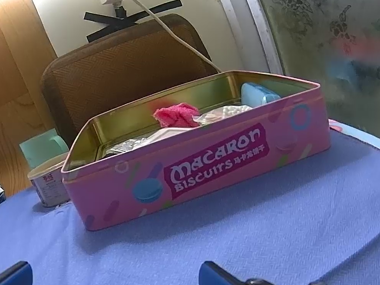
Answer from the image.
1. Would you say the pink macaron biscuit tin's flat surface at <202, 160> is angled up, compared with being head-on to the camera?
No
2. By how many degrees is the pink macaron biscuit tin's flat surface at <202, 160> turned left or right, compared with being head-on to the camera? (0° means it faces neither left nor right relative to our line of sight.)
15° right
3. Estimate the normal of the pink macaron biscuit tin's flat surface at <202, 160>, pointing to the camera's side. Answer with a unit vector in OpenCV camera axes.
x=0.22, y=0.28, z=-0.93
